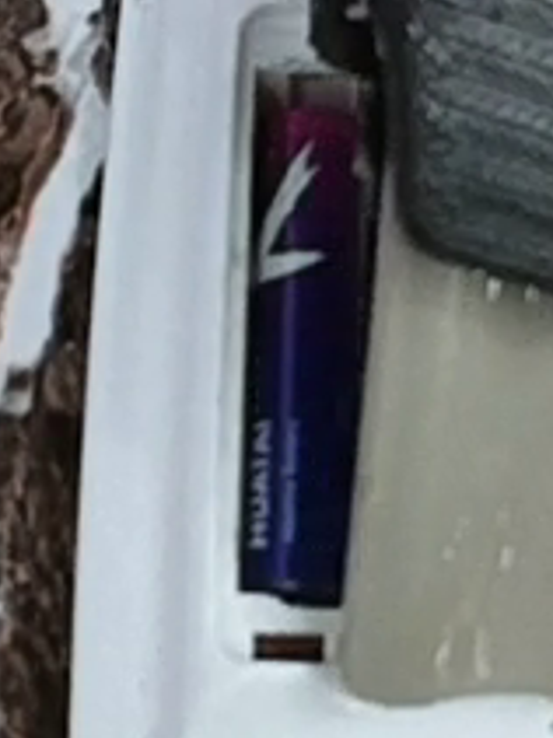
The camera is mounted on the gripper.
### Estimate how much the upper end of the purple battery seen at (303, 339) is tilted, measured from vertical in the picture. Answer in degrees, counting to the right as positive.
4

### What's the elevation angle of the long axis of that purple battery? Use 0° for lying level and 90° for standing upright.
1 degree.

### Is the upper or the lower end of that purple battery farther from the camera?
Upper.

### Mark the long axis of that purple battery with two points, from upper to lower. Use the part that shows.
(322, 75) and (284, 604)

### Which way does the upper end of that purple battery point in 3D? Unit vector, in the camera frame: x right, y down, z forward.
[0.07, -0.94, 0.33]

